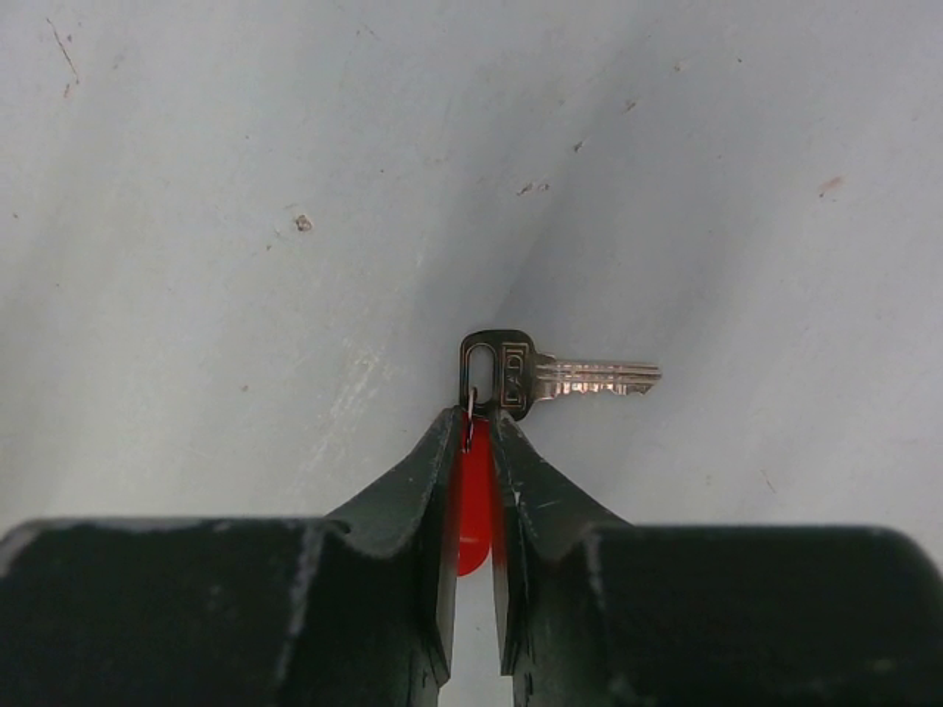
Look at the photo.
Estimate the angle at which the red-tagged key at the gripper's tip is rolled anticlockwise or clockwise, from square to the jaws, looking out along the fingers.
Clockwise by 3°
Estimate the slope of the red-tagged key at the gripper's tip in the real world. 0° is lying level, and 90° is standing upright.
0°
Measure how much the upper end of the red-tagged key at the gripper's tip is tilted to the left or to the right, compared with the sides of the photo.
Right by 2°
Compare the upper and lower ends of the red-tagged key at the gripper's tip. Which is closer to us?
Upper
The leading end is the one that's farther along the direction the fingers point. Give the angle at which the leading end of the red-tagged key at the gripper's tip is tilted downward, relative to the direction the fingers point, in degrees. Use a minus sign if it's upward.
-49
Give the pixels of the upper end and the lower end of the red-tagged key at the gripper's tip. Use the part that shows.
<478, 418> and <473, 575>
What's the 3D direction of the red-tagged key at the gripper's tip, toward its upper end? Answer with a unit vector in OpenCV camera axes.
[0.03, -0.99, -0.17]
